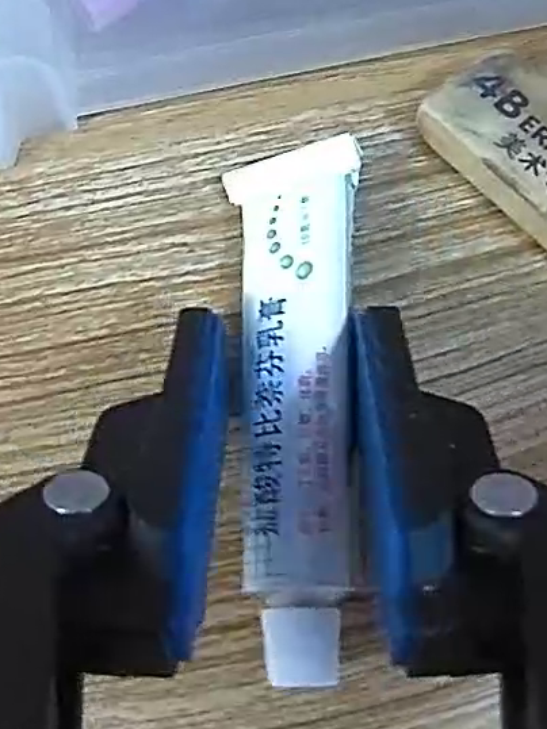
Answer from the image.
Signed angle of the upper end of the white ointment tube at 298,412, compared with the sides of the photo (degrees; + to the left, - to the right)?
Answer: 0
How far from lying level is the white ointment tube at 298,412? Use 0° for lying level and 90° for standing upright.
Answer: 1°
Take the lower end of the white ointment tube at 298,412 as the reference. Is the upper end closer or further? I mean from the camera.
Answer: Further
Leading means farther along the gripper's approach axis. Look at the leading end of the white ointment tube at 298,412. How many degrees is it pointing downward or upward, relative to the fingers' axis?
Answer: Upward by 40°
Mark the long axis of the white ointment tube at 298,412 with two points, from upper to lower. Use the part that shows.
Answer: 296,134 and 299,686
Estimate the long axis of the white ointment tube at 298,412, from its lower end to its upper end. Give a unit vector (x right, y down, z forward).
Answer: [0.01, -0.95, 0.32]
